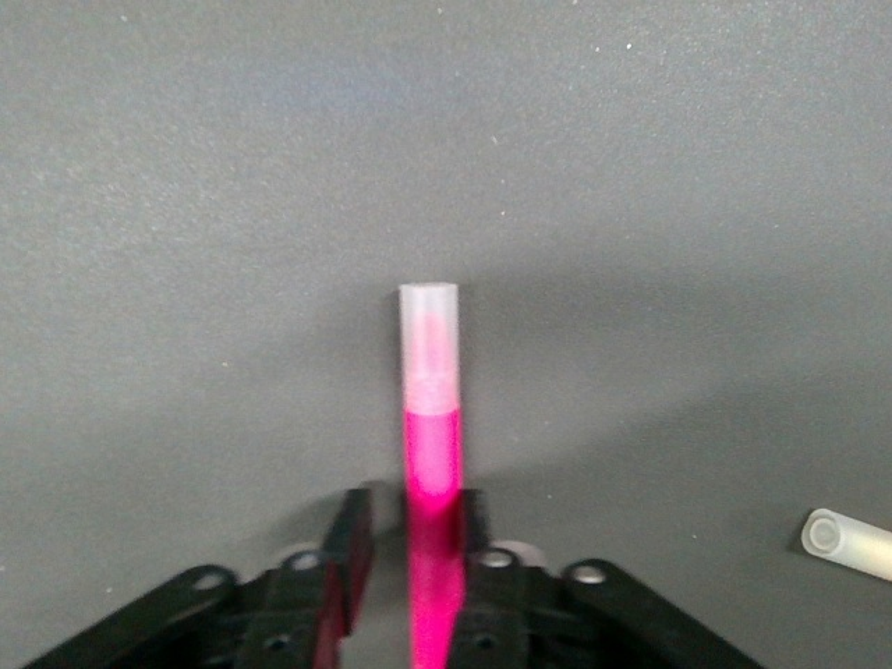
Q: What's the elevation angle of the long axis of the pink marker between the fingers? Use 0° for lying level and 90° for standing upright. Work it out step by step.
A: Ends: lower (440,668); upper (425,284)
Axis, upper to lower (right, down, forward): x=0.04, y=1.00, z=0.09
Up: x=0.08, y=0.16, z=-0.98
Result: 4 deg.
